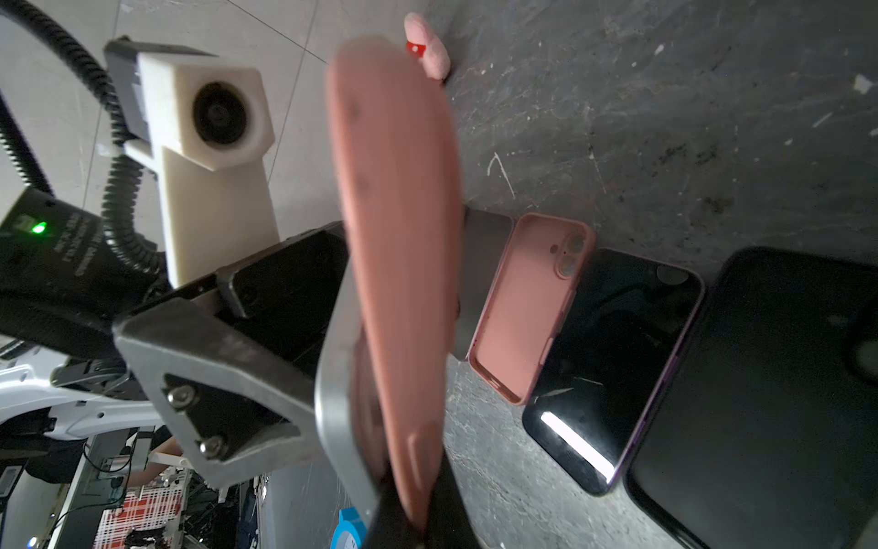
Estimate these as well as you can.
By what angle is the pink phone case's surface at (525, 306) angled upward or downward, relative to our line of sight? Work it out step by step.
Normal (right, down, forward): x=-0.77, y=-0.21, z=-0.60
Result: 10° up.

